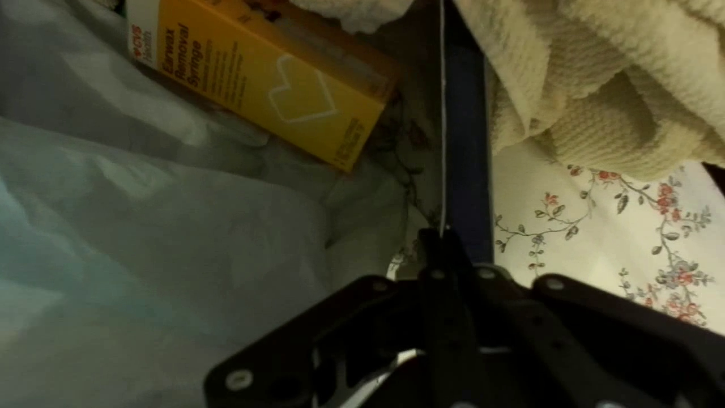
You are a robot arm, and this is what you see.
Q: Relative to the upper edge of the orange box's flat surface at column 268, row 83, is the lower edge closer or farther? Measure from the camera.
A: farther
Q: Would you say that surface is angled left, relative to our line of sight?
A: yes
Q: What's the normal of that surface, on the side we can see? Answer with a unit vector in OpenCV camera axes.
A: (-0.25, 0.75, -0.61)
